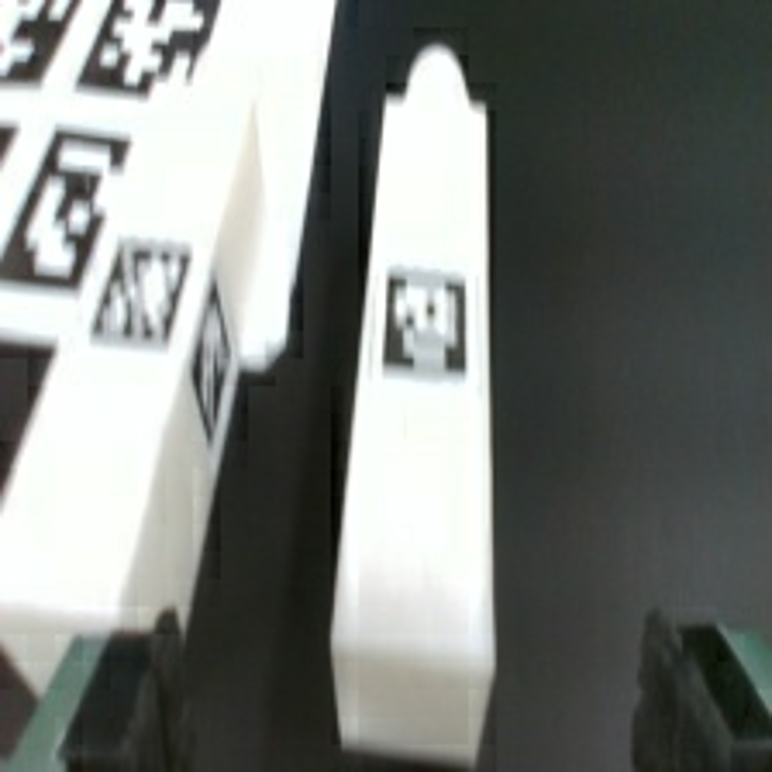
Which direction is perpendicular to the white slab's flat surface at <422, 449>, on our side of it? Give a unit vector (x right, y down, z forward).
(0.00, -0.66, -0.75)

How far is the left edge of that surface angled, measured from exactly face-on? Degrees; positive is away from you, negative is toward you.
-4

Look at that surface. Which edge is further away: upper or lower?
Upper.

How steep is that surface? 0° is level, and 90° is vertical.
3°.

